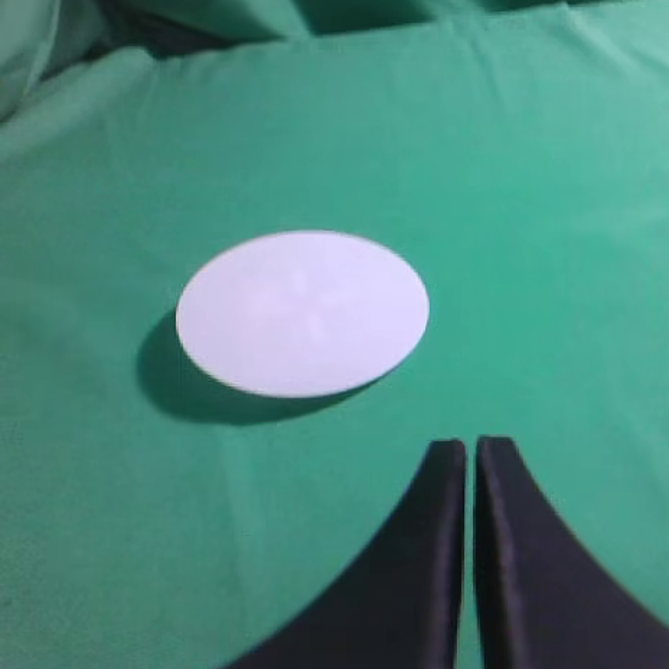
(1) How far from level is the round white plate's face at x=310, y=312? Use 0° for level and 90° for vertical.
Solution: 5°
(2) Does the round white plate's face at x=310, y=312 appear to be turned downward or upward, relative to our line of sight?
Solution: up
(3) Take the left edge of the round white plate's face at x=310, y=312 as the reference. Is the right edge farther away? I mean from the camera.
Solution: nope
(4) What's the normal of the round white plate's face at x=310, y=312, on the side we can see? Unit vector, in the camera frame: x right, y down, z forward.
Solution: [-0.10, -0.72, -0.68]
